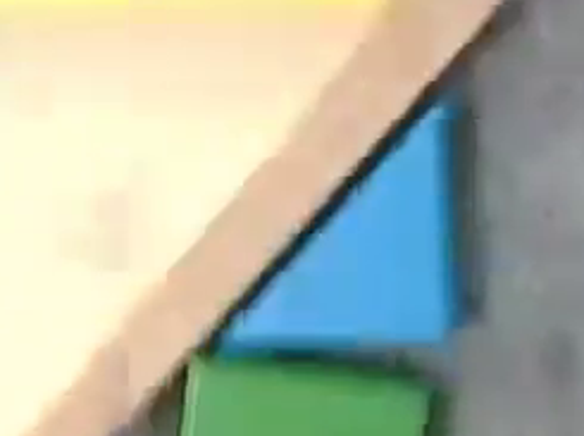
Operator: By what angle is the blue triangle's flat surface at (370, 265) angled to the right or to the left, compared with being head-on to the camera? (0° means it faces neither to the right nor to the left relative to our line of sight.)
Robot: Left by 8°
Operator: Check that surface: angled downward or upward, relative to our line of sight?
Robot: Down
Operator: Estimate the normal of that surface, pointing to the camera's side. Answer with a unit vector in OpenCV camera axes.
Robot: (-0.21, 0.16, -0.97)
